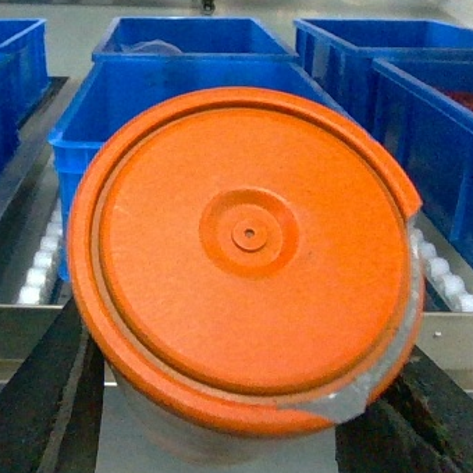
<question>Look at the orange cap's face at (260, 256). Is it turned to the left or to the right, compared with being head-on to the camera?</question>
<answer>right</answer>
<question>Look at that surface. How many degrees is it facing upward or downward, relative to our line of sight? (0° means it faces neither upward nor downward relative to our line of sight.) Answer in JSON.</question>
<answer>{"direction": "up", "degrees": 7}</answer>
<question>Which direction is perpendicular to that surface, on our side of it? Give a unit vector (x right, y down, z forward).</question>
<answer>[0.14, -0.16, -0.98]</answer>
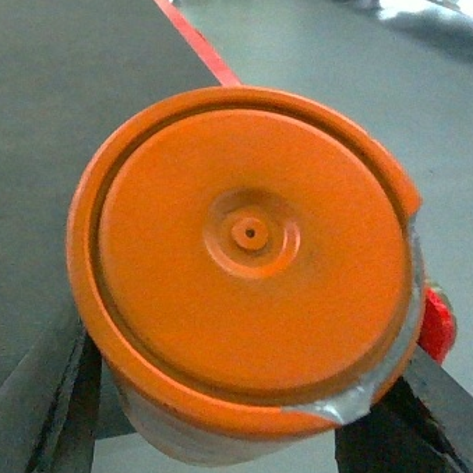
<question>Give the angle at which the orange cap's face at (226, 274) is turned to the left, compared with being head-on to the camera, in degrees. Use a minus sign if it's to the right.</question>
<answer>-5</answer>
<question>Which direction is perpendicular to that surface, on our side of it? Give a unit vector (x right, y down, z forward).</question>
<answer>[0.10, -0.04, -0.99]</answer>
